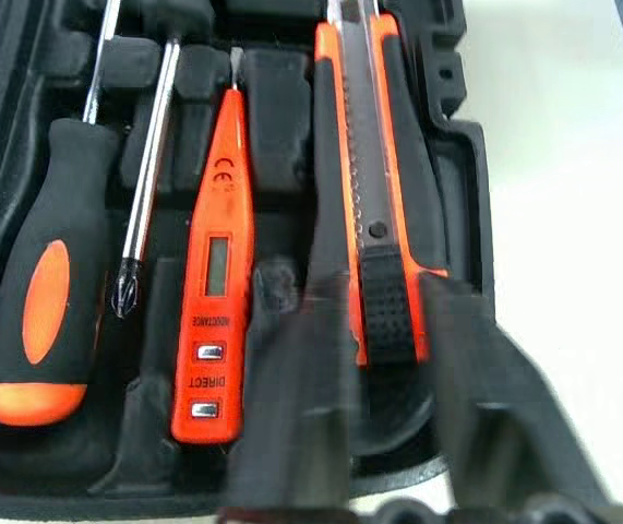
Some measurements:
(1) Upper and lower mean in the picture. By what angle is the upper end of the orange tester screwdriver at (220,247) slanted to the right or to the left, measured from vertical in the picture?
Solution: To the right by 5°.
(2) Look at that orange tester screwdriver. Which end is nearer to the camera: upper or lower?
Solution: The lower end.
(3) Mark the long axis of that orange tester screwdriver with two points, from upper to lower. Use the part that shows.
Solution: (238,48) and (205,444)
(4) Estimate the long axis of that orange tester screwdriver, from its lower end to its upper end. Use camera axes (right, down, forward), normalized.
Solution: (0.00, -0.93, 0.36)
